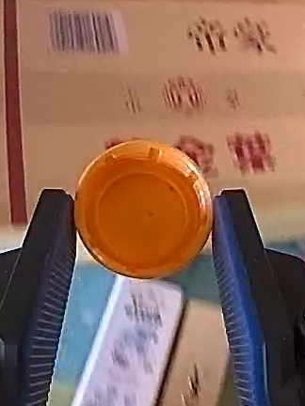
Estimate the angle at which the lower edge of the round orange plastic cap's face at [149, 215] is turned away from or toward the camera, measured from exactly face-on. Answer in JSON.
{"direction": "none", "degrees": 0}
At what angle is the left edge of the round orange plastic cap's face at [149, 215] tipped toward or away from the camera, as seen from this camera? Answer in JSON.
{"direction": "toward", "degrees": 5}
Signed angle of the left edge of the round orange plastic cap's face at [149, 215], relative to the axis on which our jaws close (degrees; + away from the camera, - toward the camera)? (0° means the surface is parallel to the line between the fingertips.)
-4
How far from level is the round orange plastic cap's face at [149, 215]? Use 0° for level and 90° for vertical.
28°
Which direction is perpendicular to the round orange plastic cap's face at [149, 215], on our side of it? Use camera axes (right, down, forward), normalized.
[0.09, -0.03, -1.00]
